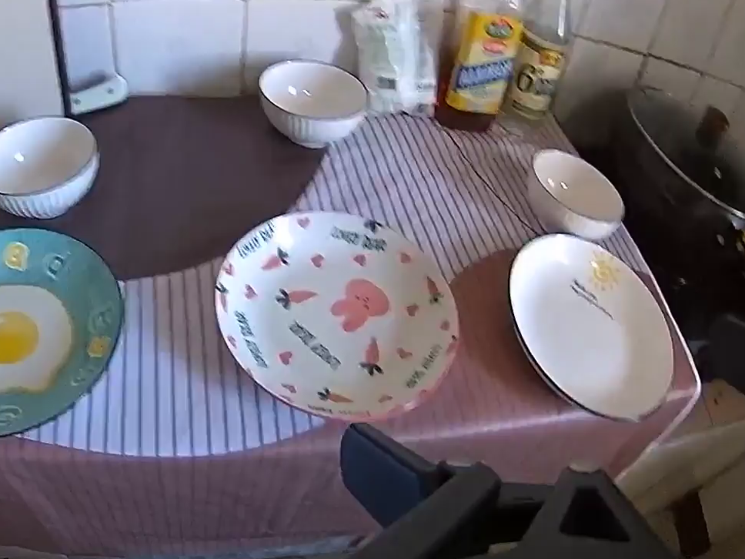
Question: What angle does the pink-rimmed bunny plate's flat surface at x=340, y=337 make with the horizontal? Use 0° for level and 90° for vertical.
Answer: 1 degree

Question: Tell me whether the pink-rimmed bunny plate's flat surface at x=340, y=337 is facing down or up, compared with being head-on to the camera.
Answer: up

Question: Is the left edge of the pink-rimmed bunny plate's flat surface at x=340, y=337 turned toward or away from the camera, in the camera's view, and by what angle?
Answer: toward by 13 degrees

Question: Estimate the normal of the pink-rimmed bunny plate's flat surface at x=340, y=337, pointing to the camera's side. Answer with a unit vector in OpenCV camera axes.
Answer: x=0.23, y=-0.63, z=-0.74

